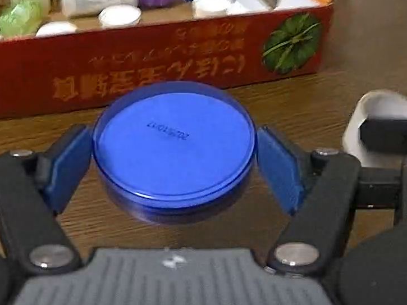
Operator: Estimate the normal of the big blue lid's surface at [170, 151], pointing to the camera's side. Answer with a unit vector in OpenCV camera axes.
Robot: (-0.01, -0.66, -0.75)
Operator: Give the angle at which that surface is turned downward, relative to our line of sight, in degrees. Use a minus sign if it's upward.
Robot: -41
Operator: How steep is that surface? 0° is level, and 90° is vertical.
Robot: 7°
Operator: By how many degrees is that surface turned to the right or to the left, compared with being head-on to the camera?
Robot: 4° left
